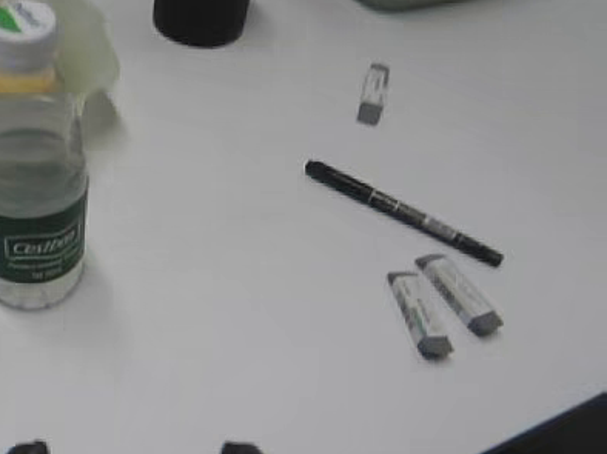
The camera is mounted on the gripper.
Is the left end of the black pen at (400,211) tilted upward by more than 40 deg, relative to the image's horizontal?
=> no
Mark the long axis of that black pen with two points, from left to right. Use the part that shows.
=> (306,164) and (501,261)
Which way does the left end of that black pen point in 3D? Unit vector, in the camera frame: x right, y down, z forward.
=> x=-0.87, y=-0.48, z=0.14
